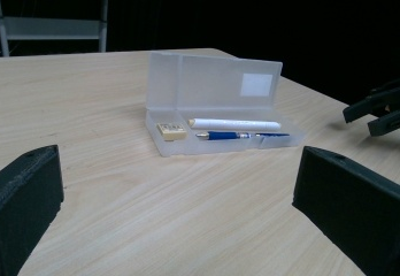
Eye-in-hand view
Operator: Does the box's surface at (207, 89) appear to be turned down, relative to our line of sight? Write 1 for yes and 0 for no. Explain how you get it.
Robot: Normal (right, down, forward): x=0.50, y=0.39, z=-0.78
Result: 1
